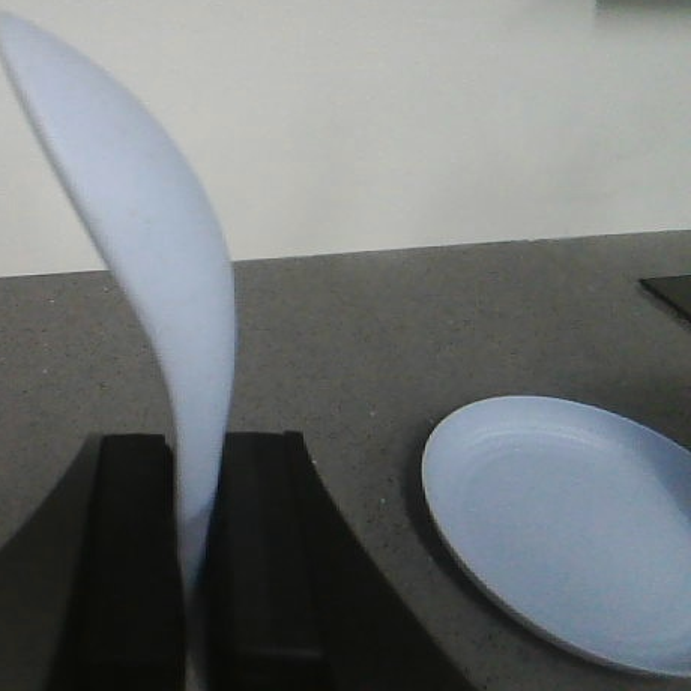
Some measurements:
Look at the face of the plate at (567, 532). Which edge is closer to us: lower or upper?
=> The lower edge.
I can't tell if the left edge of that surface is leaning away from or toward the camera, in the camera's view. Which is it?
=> Toward the camera.
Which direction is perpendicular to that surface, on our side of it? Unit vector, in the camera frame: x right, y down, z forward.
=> x=0.20, y=-0.77, z=-0.60
